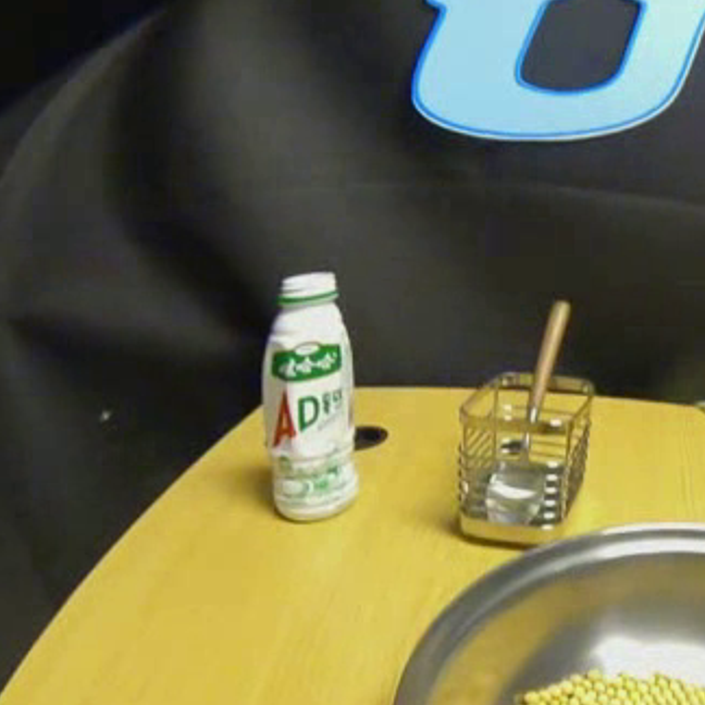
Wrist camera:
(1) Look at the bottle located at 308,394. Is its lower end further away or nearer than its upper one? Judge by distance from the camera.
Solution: further away
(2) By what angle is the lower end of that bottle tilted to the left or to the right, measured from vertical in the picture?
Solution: 0°
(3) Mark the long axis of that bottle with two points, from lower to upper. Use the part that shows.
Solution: 314,518 and 314,272
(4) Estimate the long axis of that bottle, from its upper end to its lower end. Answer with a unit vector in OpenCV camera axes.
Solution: (0.03, 0.99, 0.10)
